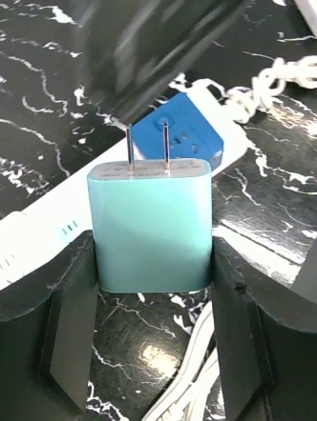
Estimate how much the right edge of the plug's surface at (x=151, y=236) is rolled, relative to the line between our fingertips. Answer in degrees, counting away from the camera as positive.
0

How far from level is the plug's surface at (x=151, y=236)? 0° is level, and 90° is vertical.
29 deg

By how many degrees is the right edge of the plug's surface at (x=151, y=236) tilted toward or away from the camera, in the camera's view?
toward by 2 deg

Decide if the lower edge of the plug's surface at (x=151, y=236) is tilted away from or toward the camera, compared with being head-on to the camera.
away

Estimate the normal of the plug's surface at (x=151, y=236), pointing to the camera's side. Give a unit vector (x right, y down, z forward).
x=-0.01, y=0.36, z=-0.93

